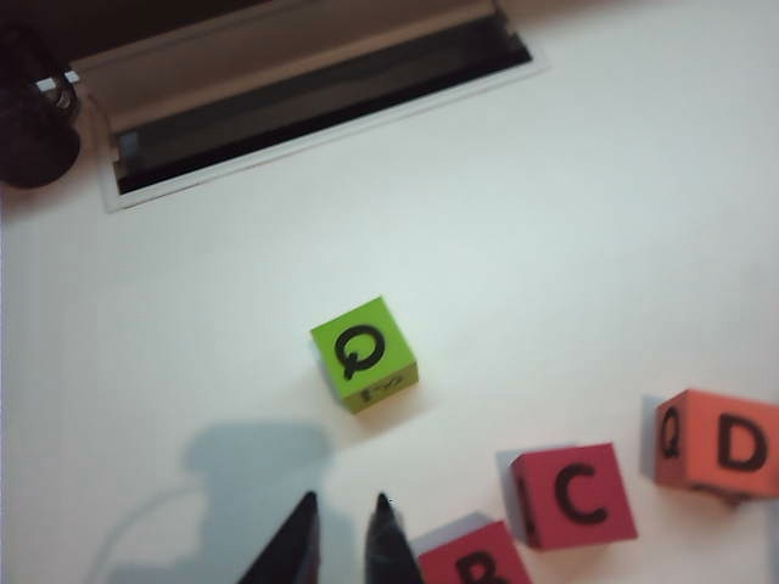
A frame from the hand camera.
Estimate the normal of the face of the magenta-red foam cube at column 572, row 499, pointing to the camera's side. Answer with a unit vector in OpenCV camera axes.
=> [-0.11, -0.41, -0.91]
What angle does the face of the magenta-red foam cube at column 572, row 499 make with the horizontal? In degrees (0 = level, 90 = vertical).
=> 1 deg
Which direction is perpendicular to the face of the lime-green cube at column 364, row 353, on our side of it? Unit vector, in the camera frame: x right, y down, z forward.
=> [-0.08, -0.39, -0.92]
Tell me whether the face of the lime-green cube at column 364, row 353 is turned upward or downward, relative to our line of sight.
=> upward
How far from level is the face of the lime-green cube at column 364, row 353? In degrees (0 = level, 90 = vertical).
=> 1 deg
